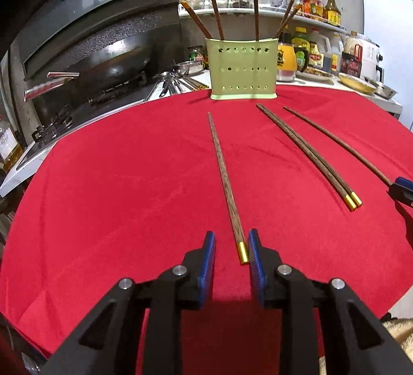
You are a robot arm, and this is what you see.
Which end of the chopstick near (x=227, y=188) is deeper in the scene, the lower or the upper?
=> upper
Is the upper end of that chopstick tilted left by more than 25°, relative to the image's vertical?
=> no
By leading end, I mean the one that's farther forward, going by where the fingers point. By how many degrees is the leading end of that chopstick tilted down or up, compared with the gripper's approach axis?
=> up by 34°
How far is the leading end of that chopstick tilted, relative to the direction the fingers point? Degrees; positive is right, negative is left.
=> -12
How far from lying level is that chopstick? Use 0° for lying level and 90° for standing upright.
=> 0°
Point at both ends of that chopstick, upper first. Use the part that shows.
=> (x=209, y=112) and (x=245, y=264)
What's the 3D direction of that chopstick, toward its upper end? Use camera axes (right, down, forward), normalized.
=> [-0.09, -0.72, 0.69]
